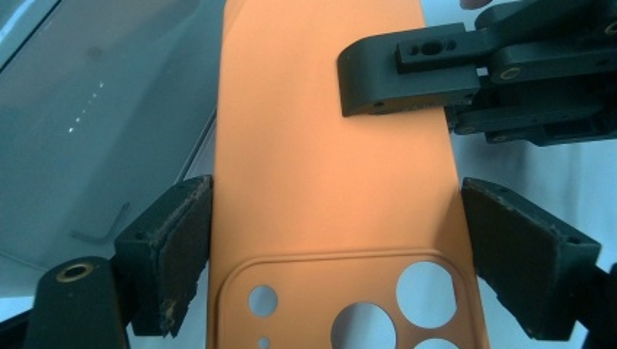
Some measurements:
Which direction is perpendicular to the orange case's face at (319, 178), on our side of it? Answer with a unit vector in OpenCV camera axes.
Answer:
[-0.04, -0.26, -0.97]
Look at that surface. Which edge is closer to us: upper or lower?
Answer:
the lower edge
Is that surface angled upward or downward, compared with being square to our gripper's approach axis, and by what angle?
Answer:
32 degrees upward
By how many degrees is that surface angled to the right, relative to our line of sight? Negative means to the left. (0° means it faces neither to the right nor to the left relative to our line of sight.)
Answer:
0
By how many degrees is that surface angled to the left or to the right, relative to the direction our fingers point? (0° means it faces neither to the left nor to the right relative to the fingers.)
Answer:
2 degrees to the left
